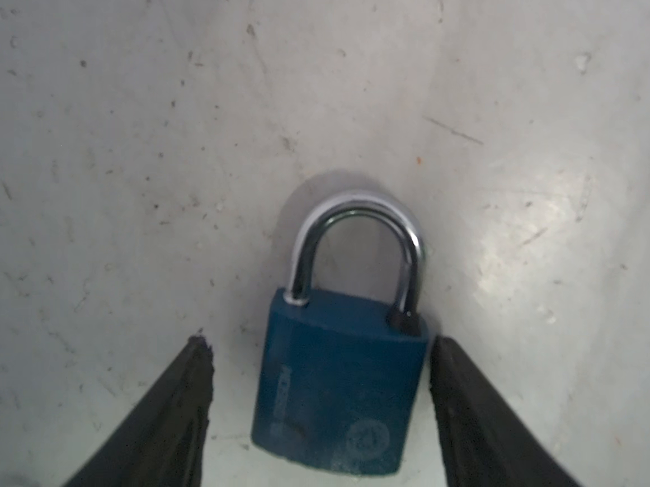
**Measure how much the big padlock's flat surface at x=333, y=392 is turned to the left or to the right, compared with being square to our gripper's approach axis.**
3 degrees left

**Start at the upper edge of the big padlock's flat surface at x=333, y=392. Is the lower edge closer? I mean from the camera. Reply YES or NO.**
NO

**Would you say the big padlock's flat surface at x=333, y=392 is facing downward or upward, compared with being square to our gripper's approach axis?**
up

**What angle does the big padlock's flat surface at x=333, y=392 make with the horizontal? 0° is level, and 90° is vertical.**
5 degrees

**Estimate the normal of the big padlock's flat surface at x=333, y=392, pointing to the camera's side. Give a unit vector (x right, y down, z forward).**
(-0.05, 0.33, -0.94)

